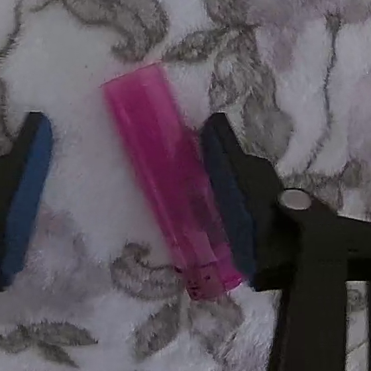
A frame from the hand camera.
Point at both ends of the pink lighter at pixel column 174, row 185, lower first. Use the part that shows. column 216, row 298 and column 132, row 71
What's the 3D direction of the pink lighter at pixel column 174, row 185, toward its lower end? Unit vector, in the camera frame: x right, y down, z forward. [0.34, 0.92, 0.21]
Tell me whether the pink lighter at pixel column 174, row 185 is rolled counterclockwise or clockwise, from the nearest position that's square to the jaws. CCW.
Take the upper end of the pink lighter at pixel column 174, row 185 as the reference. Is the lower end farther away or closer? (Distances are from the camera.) Farther away.
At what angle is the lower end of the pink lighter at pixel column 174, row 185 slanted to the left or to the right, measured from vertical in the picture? 20 degrees right.
